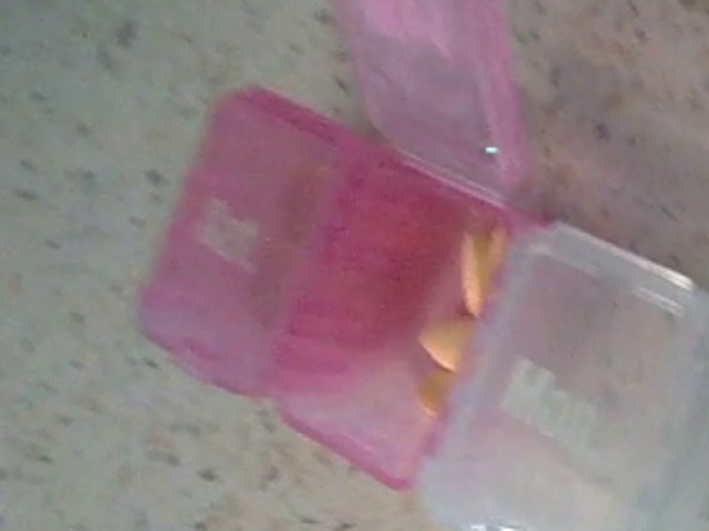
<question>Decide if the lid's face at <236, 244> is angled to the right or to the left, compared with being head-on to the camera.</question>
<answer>left</answer>
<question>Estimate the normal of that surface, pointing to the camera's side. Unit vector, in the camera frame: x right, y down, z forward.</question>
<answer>(-0.70, -0.13, -0.70)</answer>
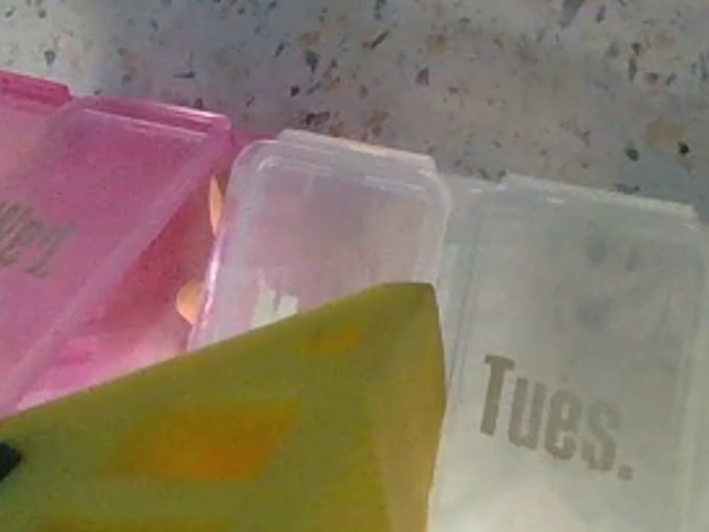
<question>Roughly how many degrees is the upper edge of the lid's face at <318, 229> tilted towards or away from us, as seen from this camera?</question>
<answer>0 deg</answer>
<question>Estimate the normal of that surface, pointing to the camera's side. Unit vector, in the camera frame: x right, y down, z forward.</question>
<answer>(-0.59, 0.03, -0.80)</answer>
